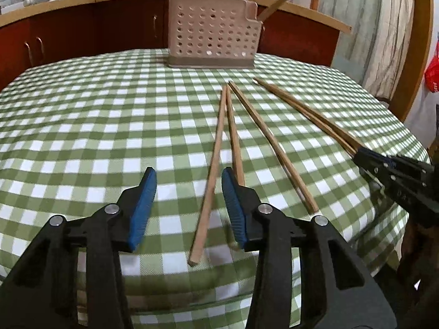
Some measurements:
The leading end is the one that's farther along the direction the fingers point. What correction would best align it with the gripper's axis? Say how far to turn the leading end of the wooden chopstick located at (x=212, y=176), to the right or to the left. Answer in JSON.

{"turn": "left", "degrees": 13}

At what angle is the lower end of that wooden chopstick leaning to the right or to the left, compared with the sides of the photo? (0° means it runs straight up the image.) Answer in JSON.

{"direction": "left", "degrees": 10}

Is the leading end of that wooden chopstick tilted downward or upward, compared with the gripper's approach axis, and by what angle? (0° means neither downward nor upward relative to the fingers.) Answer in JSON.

{"direction": "up", "degrees": 22}

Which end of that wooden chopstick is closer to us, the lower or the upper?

lower

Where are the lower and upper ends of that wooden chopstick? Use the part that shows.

(x=194, y=265) and (x=225, y=84)

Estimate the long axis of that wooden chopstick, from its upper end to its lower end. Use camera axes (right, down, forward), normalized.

[-0.10, 0.74, -0.67]

